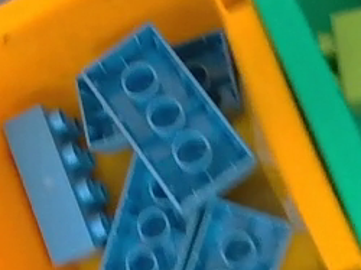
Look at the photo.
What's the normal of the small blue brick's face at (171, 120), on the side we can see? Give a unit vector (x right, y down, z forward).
[-0.10, -0.23, -0.97]
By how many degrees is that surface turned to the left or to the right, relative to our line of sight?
7° left
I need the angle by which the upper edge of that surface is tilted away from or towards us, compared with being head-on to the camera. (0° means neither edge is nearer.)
15° away
